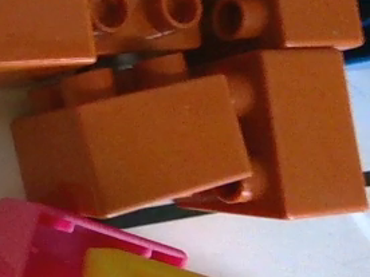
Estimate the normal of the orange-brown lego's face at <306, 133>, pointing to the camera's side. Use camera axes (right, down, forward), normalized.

(0.60, -0.06, -0.80)

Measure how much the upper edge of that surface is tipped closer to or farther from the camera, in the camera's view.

6° farther.

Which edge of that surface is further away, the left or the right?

Right.

